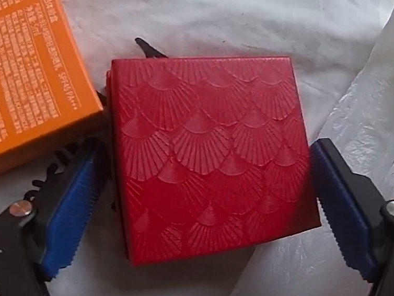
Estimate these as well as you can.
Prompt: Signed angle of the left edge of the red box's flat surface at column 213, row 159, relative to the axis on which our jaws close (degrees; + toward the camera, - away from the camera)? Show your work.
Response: Normal (right, down, forward): (0.25, -0.13, -0.96)
Line between the fingertips: (1.00, 0.01, -0.03)
Result: 16

